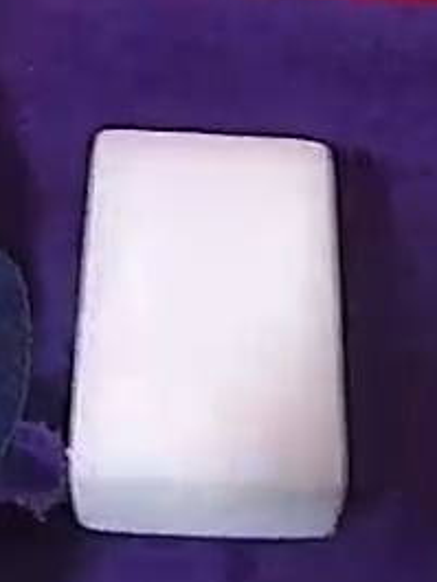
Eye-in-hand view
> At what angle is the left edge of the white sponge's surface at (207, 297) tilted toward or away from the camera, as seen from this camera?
4° toward.
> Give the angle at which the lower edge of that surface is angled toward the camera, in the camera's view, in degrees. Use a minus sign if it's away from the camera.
28
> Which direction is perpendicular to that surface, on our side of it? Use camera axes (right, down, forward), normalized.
x=0.07, y=-0.47, z=-0.88
